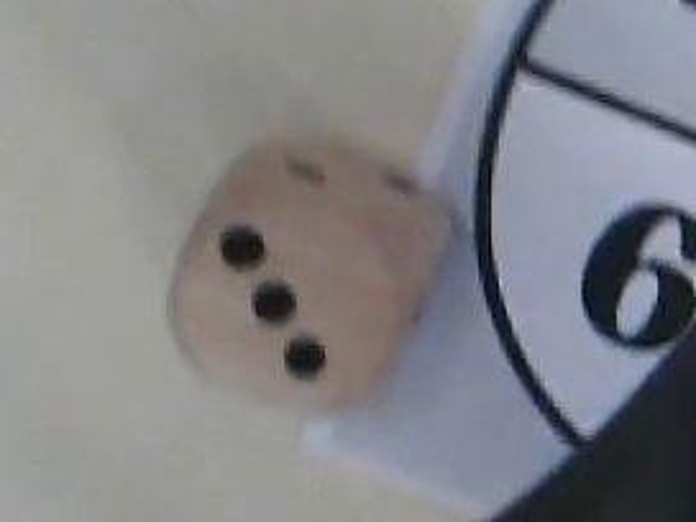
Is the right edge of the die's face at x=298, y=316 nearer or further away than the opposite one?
nearer
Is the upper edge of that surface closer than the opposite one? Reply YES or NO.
YES
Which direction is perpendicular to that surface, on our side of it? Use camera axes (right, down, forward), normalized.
(-0.21, 0.25, -0.95)
